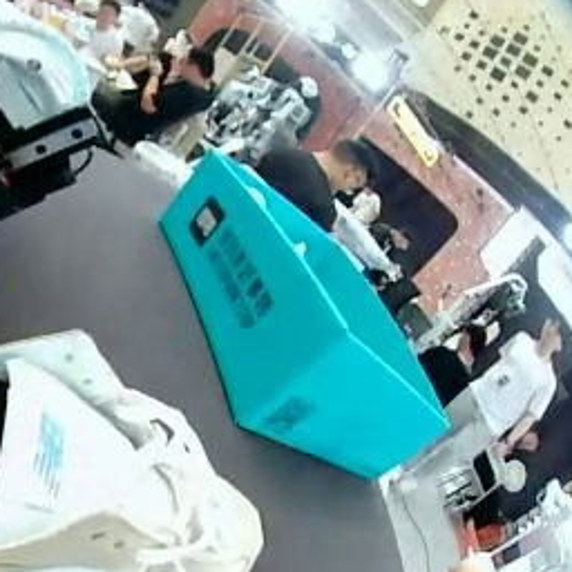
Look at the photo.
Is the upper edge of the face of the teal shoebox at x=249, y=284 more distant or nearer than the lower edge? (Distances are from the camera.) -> more distant
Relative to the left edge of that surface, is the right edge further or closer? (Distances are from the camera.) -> closer
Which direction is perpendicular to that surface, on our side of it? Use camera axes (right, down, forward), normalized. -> (-0.61, -0.40, -0.69)
